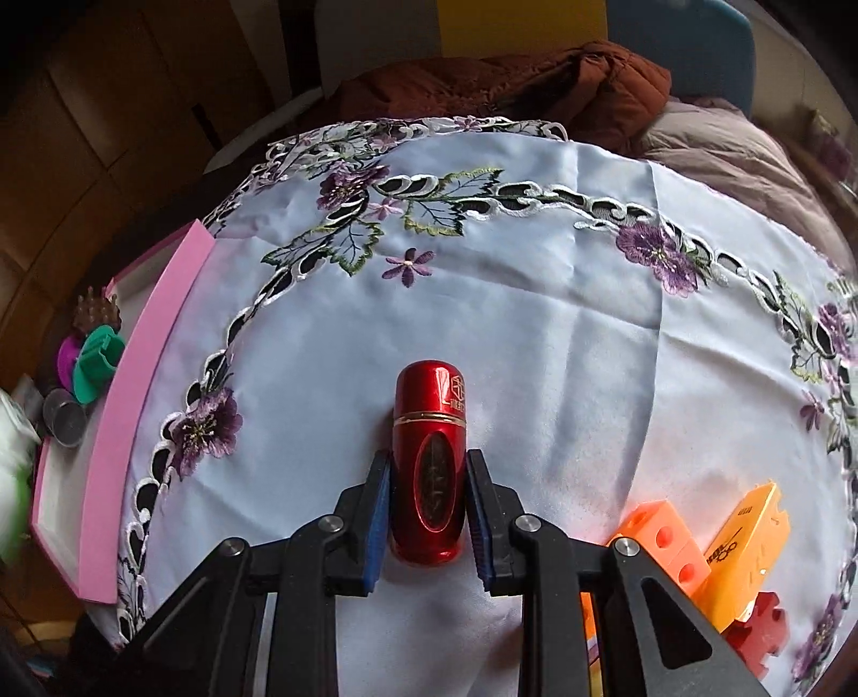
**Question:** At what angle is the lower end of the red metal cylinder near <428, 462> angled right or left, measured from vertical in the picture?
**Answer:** Left by 5 deg.

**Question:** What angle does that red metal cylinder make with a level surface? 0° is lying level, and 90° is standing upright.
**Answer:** 3 deg.

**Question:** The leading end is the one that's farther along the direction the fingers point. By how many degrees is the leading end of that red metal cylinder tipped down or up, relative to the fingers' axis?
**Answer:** Up by 53 deg.

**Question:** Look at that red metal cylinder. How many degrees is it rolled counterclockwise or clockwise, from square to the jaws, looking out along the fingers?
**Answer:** Clockwise by 6 deg.

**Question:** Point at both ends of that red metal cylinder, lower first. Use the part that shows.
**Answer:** <419, 564> and <436, 360>

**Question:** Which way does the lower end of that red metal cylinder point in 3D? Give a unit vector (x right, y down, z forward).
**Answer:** x=-0.08, y=0.89, z=-0.45

